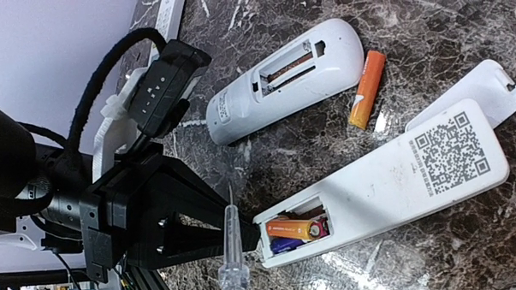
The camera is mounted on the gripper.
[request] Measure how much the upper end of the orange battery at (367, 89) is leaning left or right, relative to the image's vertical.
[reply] Right by 16 degrees
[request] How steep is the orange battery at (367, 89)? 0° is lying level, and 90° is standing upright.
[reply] 2 degrees
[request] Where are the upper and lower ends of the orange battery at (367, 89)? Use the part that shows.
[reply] (378, 51) and (356, 126)
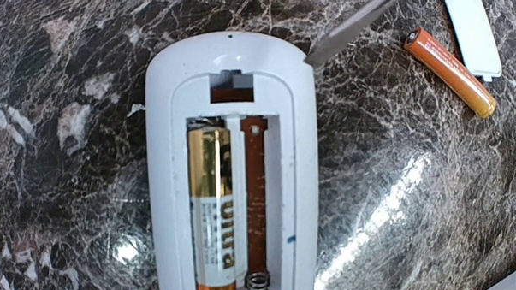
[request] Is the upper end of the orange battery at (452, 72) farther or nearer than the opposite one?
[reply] Nearer
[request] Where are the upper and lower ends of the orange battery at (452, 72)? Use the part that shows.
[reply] (410, 34) and (490, 115)
